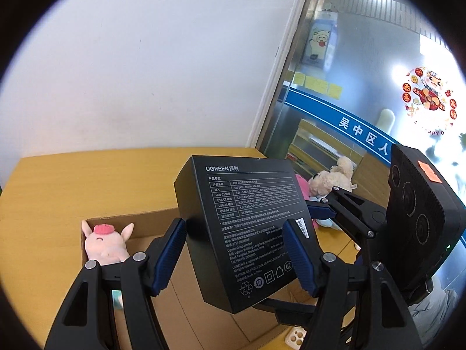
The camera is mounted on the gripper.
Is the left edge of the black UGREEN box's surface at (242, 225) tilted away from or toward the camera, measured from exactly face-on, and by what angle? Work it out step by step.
Normal (right, down, forward): x=0.47, y=-0.39, z=-0.79
Result: 32° toward the camera
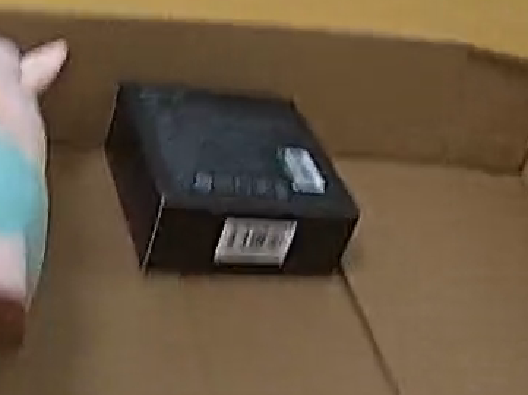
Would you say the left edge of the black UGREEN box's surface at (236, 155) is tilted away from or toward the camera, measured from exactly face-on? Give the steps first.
Normal (right, down, forward): x=0.29, y=-0.78, z=-0.55
Result: Toward the camera
